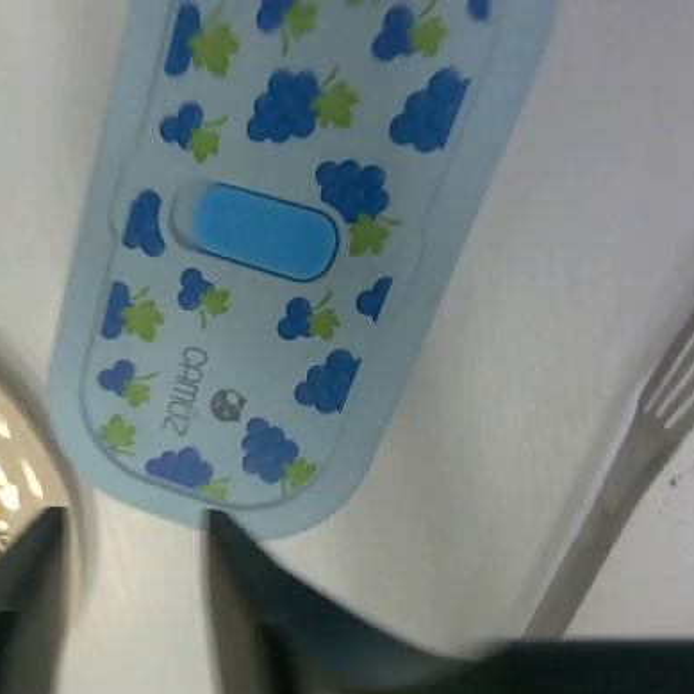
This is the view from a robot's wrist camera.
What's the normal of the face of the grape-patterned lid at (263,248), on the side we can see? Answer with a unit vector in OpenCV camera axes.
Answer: x=0.02, y=0.20, z=-0.98
